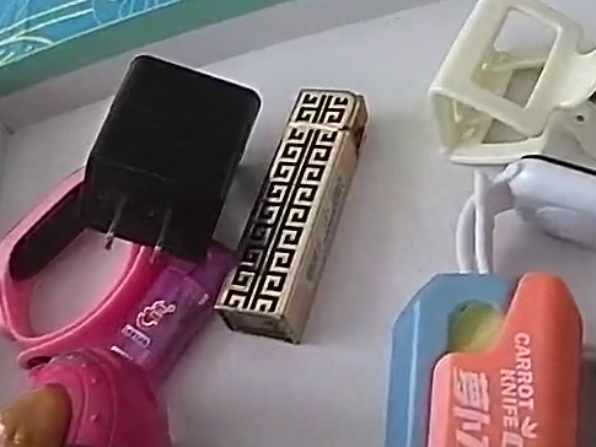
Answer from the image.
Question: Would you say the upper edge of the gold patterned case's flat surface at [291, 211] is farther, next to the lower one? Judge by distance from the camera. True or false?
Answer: true

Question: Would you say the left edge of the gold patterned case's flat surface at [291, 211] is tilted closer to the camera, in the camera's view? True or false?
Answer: false

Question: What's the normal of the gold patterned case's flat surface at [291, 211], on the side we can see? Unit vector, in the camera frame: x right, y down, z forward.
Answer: [-0.24, -0.57, -0.79]

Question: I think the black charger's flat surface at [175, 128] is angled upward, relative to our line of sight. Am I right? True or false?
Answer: true

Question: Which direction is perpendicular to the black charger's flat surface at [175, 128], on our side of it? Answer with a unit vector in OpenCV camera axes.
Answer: [0.31, -0.66, -0.69]

